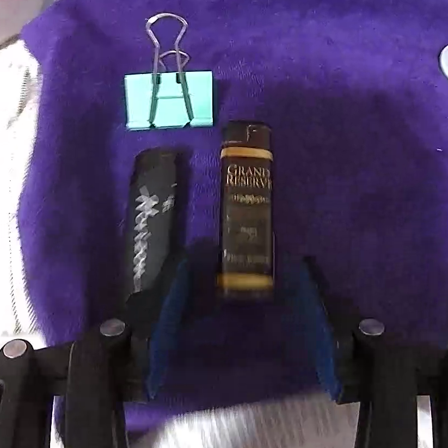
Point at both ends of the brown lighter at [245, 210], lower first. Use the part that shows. [245, 299] and [244, 121]
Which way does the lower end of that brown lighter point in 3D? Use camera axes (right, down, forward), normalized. (-0.02, 0.96, -0.27)
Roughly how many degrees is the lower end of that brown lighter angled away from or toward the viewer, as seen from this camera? 20 degrees toward
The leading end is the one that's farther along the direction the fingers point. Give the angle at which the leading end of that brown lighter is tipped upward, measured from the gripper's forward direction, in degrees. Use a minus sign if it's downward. 51
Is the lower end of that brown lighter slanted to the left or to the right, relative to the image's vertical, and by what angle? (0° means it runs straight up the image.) 0 degrees
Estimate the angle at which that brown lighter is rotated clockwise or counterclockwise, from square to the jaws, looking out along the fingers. 0 degrees
